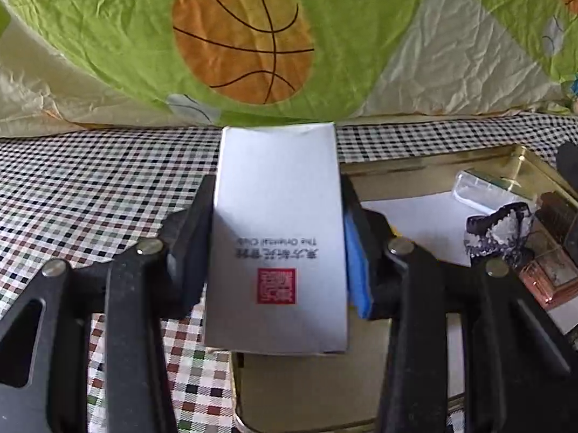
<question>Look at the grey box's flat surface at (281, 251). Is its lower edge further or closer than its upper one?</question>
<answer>Closer</answer>
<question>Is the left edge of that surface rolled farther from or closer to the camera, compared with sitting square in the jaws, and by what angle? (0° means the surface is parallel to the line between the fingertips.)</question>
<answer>1° farther</answer>
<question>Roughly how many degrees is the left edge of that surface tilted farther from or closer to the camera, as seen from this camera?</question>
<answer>1° closer</answer>
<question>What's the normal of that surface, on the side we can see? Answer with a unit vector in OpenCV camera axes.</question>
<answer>(0.03, -0.32, -0.95)</answer>
